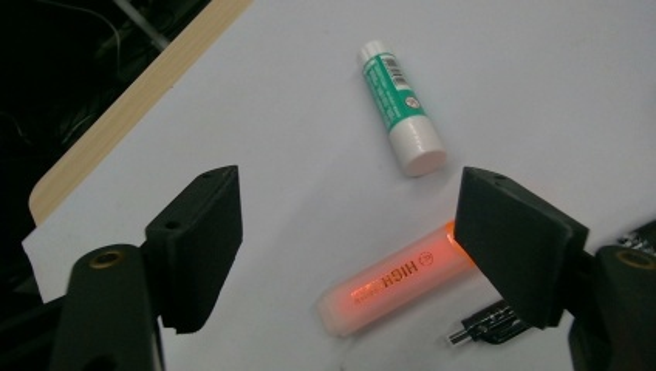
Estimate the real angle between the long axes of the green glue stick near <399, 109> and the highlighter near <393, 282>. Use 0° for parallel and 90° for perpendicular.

80 degrees.

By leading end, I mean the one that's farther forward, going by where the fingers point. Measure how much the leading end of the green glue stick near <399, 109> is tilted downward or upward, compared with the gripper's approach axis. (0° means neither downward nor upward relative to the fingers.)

44 degrees up.

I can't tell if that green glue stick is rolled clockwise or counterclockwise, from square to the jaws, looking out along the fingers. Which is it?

CCW.

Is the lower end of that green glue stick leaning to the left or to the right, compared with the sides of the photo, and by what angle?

26 degrees right.

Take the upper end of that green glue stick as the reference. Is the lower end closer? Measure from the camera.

Yes.

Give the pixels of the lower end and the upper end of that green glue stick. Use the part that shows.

<430, 172> and <367, 43>

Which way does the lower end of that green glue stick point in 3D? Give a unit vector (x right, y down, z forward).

(0.26, 0.85, -0.47)

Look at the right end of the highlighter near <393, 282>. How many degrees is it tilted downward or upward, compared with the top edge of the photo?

29 degrees up.

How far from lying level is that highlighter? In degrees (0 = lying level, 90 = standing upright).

1 degree.

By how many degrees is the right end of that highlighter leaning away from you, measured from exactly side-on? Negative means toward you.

-3

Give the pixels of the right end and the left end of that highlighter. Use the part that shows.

<465, 242> and <322, 321>

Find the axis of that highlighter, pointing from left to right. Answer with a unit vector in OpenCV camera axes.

(0.86, -0.51, -0.08)

